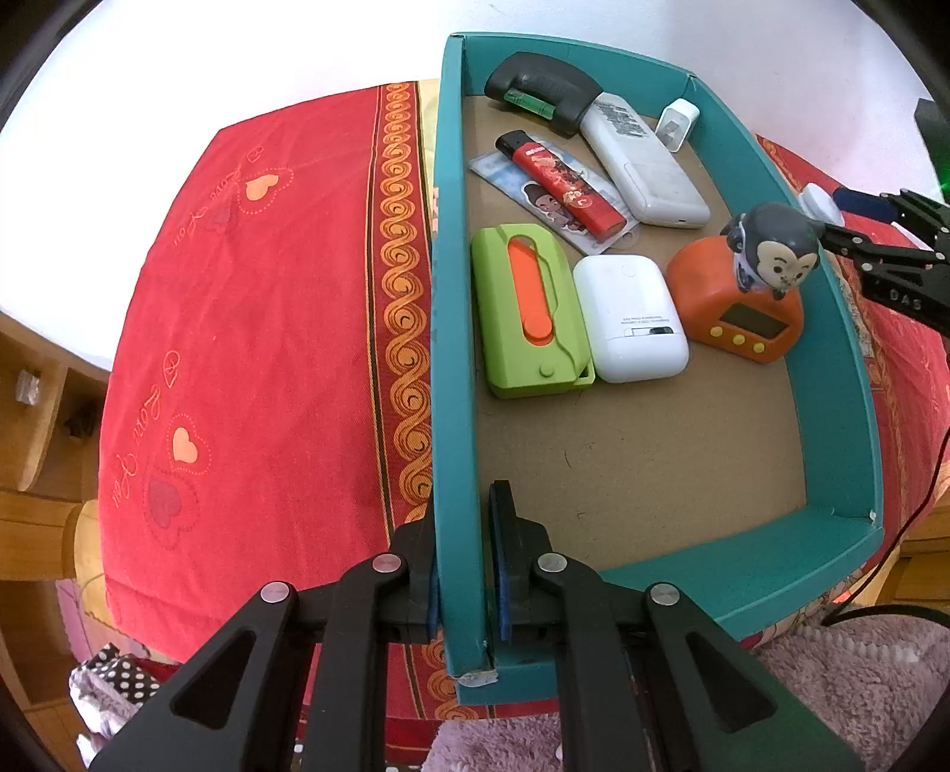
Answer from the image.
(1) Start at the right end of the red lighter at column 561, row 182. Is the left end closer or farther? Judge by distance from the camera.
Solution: Farther.
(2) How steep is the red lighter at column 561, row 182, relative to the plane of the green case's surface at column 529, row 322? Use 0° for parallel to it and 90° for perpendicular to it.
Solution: 2 degrees.
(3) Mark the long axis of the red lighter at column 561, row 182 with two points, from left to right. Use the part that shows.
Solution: column 502, row 134 and column 615, row 236
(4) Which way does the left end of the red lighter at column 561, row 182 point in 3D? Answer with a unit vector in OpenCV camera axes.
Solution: (-0.56, -0.80, 0.20)
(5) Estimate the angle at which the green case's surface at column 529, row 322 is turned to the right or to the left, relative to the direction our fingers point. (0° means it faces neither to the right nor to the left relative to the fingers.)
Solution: Left by 2 degrees.
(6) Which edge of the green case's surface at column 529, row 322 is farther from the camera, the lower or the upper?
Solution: Upper.
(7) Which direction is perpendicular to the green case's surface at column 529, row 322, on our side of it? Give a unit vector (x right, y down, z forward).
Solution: (-0.03, -0.27, -0.96)
